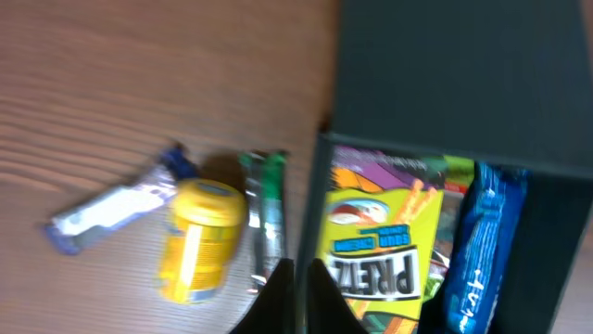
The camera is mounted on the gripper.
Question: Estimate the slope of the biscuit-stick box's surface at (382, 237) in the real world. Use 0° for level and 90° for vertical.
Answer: 7 degrees

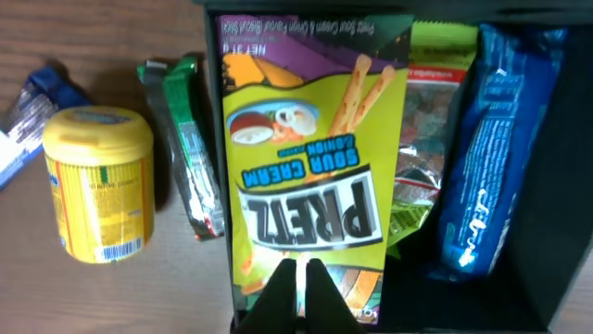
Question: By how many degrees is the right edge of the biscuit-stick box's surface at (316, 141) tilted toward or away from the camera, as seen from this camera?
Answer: 2 degrees toward the camera

